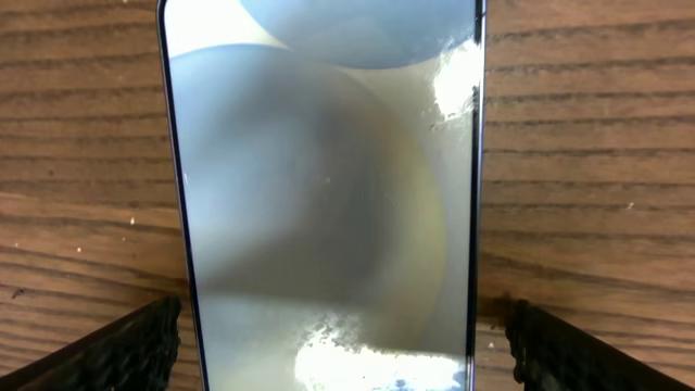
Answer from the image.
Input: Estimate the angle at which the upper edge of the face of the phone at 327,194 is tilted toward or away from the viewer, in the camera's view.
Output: 10° toward.
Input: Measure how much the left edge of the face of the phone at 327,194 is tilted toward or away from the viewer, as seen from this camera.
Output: 7° away.
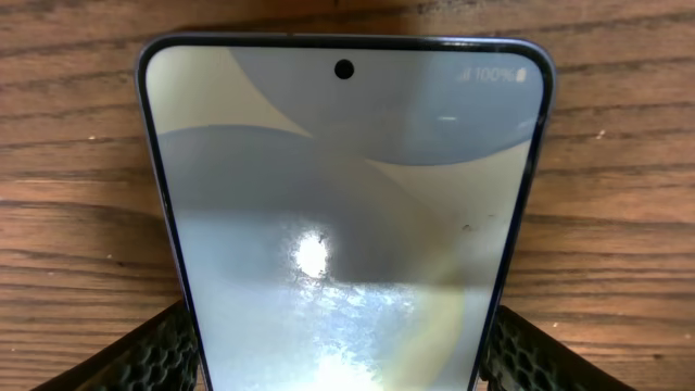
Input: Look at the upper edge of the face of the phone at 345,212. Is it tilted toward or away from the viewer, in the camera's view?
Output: Toward.
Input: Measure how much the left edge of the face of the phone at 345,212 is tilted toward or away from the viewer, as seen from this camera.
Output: 1° toward.
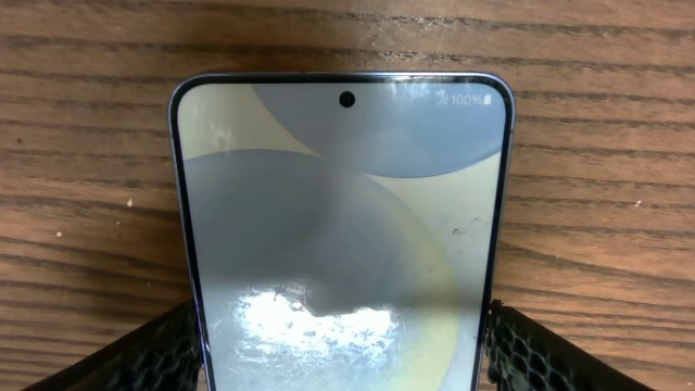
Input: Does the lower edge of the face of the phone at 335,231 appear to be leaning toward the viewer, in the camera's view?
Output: Nope.
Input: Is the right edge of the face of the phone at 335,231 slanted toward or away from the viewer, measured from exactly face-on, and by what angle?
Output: 2° away.
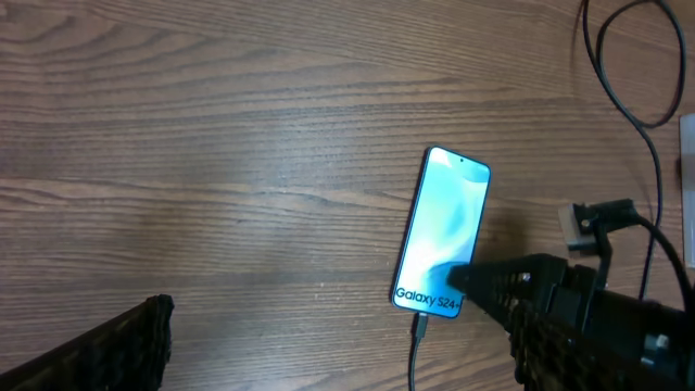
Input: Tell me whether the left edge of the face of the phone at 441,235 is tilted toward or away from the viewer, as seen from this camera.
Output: Toward.
